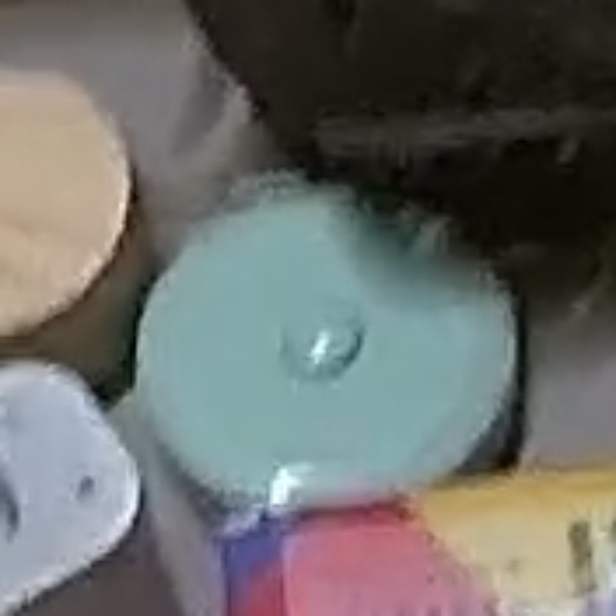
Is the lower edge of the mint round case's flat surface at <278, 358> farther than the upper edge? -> Nope
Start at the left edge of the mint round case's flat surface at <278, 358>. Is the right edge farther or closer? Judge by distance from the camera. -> Closer
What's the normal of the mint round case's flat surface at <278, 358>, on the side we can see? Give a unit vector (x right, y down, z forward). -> x=-0.12, y=-0.49, z=-0.86
